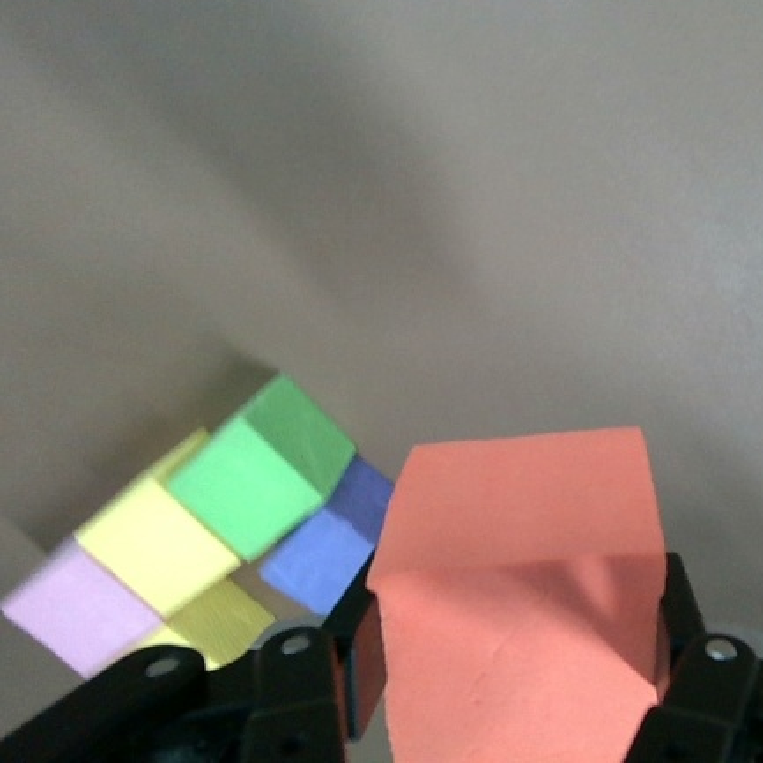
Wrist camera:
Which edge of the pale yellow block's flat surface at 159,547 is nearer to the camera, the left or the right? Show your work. Normal (right, down, forward): [-0.20, 0.37, -0.91]
Result: right
